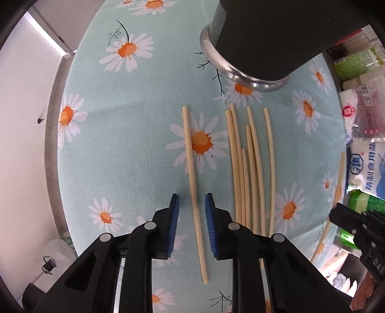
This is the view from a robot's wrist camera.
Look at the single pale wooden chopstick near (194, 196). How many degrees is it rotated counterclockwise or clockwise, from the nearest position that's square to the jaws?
7° counterclockwise
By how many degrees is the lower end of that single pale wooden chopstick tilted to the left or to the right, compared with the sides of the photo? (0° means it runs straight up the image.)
7° to the right
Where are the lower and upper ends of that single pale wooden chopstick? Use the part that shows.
(205, 284) and (184, 106)
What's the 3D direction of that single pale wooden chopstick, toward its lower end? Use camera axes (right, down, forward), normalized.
x=0.11, y=0.99, z=0.00
